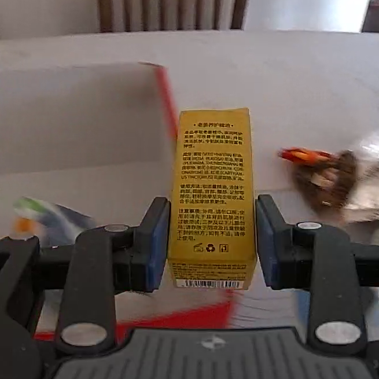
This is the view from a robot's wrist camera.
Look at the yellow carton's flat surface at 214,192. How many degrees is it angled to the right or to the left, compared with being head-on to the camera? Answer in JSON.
{"direction": "left", "degrees": 2}

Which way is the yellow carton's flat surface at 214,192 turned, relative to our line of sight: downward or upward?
up

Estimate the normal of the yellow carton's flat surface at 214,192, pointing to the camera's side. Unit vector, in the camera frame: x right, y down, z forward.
(-0.08, -0.52, -0.85)

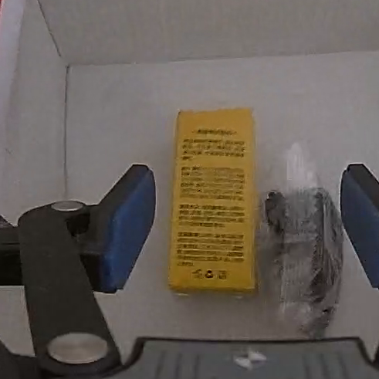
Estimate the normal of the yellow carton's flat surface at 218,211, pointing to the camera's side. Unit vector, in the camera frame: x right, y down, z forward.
(-0.04, -0.26, -0.96)

